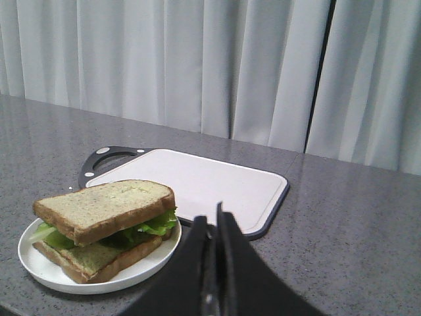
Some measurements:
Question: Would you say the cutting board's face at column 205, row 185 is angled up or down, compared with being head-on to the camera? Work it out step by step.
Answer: Normal (right, down, forward): (0.07, -0.93, -0.35)
Result: up

